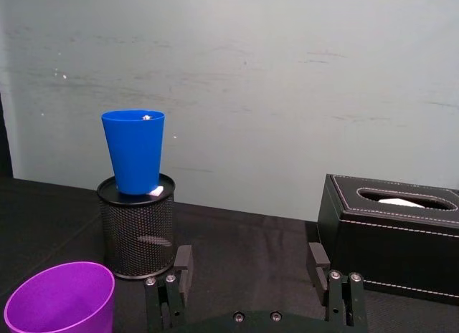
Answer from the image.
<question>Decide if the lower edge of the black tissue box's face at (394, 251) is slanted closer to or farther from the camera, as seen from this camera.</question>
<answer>Farther from the camera</answer>
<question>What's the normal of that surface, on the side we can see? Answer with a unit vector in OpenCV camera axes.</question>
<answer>[-0.19, 0.31, -0.93]</answer>
